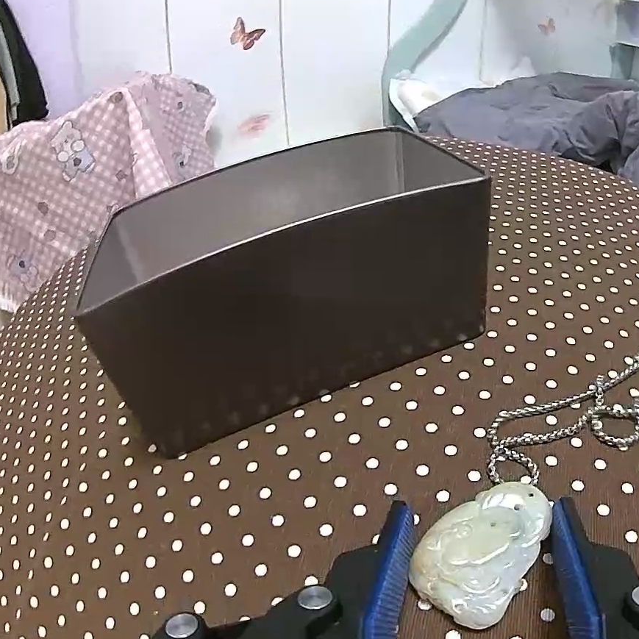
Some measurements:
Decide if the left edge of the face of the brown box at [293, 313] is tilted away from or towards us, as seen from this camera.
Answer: towards
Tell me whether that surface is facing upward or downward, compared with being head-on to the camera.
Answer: down
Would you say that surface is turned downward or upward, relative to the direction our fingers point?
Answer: down
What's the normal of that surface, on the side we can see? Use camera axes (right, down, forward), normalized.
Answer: [0.28, 0.52, -0.80]
